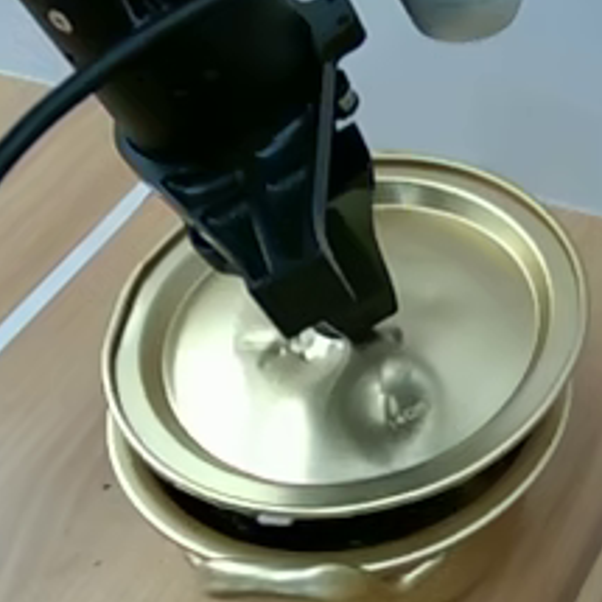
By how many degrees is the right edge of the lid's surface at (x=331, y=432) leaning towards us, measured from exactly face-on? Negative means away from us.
12
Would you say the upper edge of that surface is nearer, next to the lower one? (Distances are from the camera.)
no
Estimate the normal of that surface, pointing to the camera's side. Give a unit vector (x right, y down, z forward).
x=-0.17, y=-0.75, z=-0.64
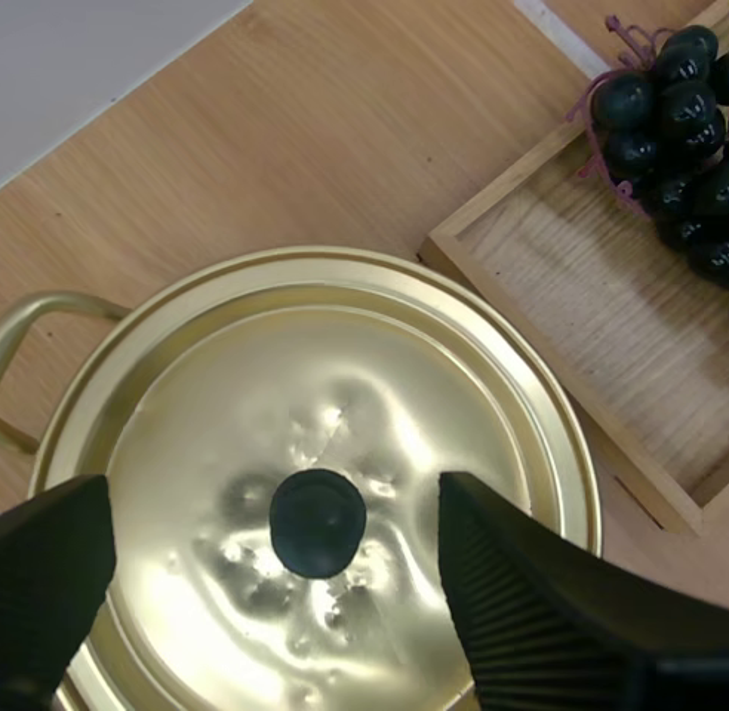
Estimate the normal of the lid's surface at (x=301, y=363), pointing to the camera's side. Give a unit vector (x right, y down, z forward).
x=0.08, y=-0.18, z=-0.98
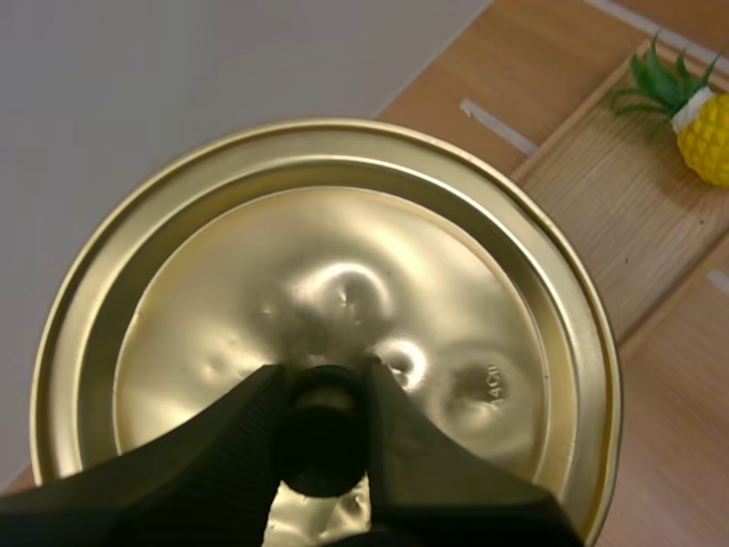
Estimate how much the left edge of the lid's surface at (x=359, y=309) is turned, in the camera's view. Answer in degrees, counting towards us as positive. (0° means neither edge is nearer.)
-3
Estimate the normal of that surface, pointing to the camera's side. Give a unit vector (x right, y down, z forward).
x=-0.04, y=-0.03, z=-1.00
